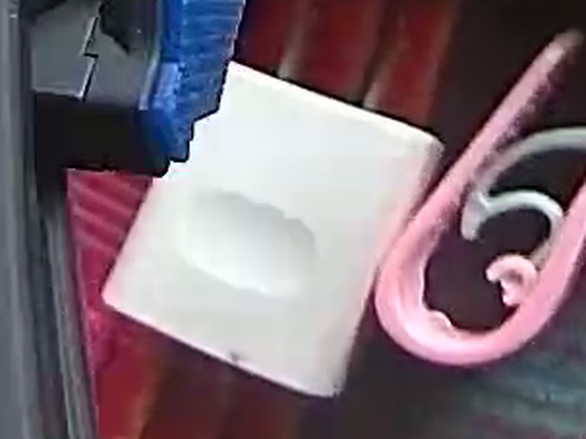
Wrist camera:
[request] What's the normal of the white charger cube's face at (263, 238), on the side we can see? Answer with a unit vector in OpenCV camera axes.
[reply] [-0.25, -0.04, -0.97]
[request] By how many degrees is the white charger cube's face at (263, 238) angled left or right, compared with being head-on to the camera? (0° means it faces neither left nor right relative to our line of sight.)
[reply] Left by 16°.
